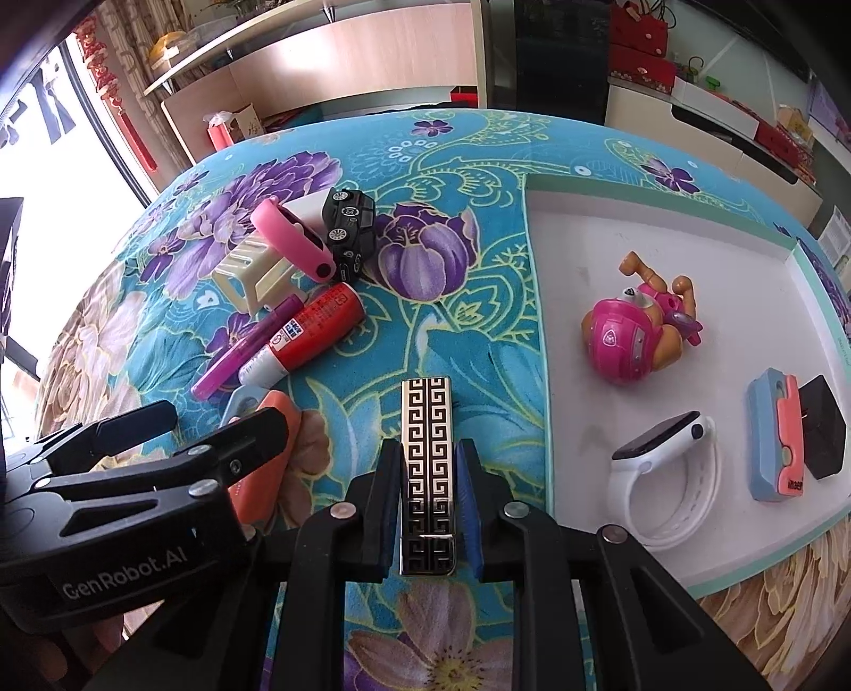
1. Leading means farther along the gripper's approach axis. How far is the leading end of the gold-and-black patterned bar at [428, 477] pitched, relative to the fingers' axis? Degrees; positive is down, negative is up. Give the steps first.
Ends: upper [425, 377]; lower [430, 575]
Axis, lower to upper (right, down, forward): x=-0.02, y=-0.86, z=0.51
Fingers: x=-0.01, y=-0.20, z=0.98
Result: -48
